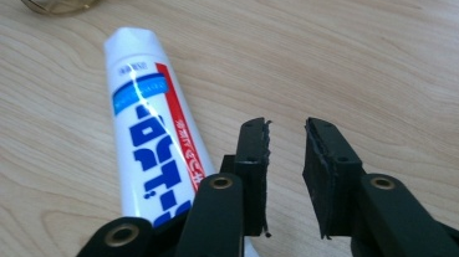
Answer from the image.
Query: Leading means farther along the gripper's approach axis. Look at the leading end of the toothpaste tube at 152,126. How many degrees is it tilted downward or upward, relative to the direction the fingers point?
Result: 51° upward
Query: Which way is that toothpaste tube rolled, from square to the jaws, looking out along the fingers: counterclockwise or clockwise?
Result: counterclockwise
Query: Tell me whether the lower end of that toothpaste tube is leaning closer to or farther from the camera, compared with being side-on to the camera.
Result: closer to the camera
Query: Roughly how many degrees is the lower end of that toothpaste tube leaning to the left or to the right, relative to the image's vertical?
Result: 12° to the right
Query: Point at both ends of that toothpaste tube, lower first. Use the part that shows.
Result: 173,221 and 130,27
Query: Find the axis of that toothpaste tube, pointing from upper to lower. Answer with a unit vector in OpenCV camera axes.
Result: (0.29, 0.89, -0.36)
